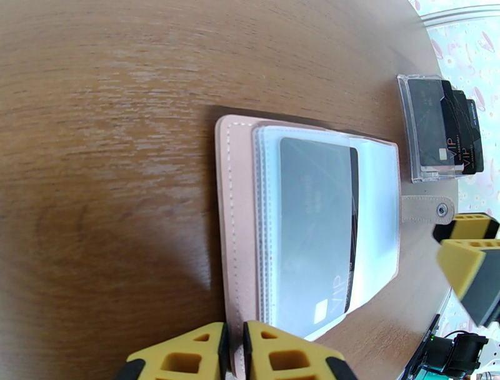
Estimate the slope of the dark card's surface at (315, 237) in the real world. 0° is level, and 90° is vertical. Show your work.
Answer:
Normal (right, down, forward): [0.57, 0.00, -0.82]
Up: [0.59, 0.00, -0.80]
Result: 1 degree.
